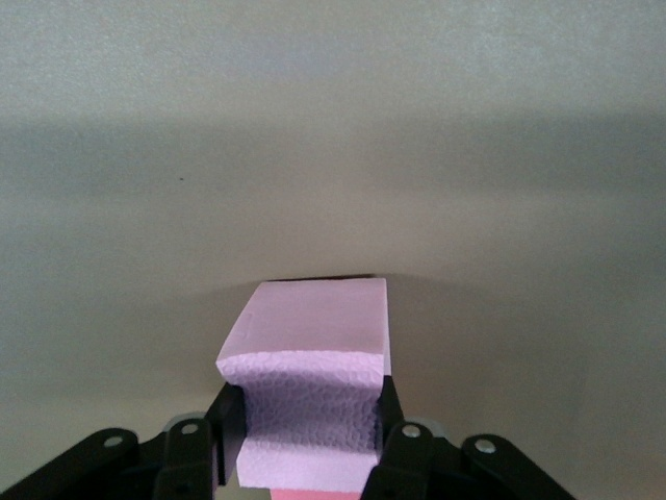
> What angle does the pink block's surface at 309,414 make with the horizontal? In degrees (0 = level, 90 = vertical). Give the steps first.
Normal (right, down, forward): (-0.08, 0.25, -0.96)
Up: (-0.01, 0.36, -0.93)
Result: 8 degrees
